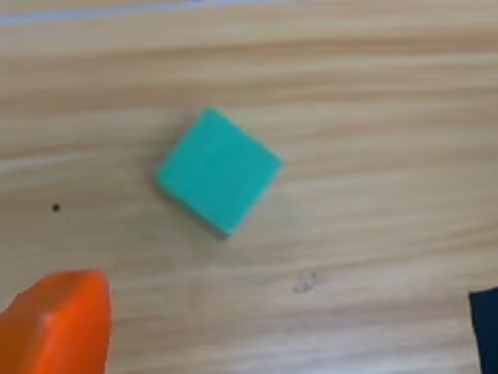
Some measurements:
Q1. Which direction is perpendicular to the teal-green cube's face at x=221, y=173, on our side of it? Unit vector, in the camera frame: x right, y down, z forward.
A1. [0.09, -0.15, -0.98]

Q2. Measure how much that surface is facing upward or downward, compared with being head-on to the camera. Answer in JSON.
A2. {"direction": "up", "degrees": 10}

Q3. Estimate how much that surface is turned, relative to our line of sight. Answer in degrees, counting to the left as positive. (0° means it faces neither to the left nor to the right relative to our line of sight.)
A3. -3

